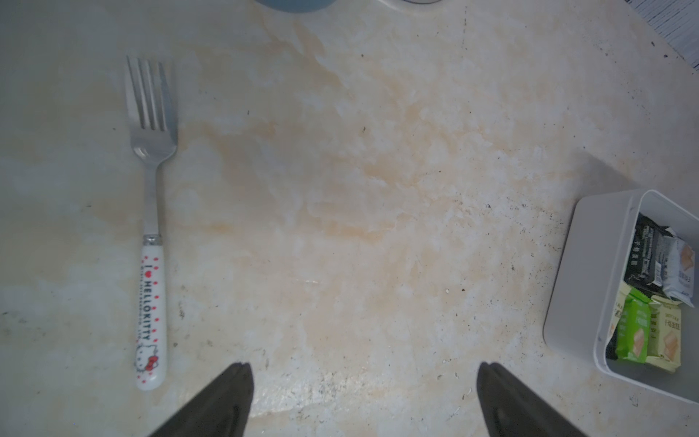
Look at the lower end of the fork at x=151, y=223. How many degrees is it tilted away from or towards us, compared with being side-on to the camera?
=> 4° towards us.
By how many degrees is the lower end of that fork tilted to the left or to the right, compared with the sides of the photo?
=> 0°.
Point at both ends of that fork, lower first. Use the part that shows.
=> x=152, y=390 and x=152, y=55
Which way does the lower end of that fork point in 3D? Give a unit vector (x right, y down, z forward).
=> x=0.03, y=1.00, z=-0.06
